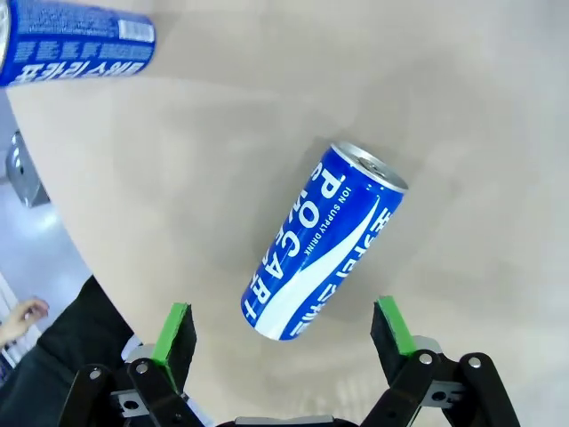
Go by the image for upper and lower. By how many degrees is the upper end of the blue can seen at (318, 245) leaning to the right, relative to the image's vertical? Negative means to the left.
33
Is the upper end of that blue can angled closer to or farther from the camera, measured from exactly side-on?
Closer to the camera.
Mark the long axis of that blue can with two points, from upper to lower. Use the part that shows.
(374, 157) and (260, 332)
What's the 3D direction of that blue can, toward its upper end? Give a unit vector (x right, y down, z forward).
[0.44, -0.79, -0.42]
